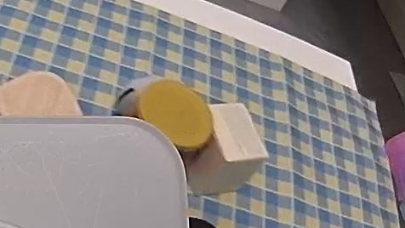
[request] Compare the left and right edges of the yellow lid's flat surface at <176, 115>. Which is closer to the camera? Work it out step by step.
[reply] Normal (right, down, forward): [0.45, -0.55, -0.70]
Result: The left edge
